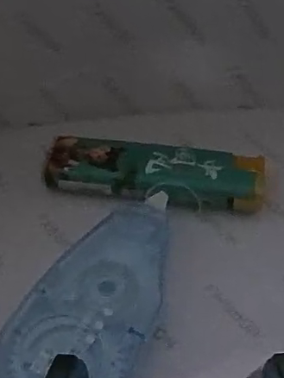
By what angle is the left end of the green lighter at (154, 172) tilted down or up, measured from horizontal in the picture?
up by 6 deg
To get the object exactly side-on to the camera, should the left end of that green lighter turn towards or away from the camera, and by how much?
turn it towards the camera by 6 deg
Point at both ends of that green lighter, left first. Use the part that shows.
(43, 161) and (265, 186)
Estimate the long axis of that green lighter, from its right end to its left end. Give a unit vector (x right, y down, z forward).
x=-0.99, y=-0.11, z=0.12
